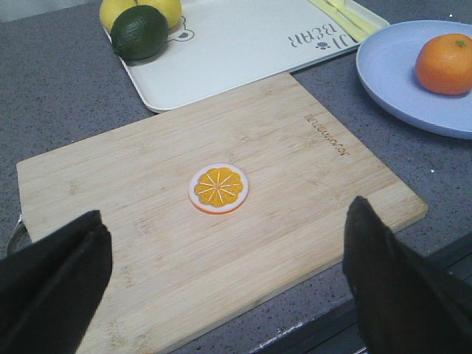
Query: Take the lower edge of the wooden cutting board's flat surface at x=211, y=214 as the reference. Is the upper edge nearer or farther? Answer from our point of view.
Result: farther
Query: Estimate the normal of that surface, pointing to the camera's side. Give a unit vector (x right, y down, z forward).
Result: (-0.04, -0.62, -0.78)
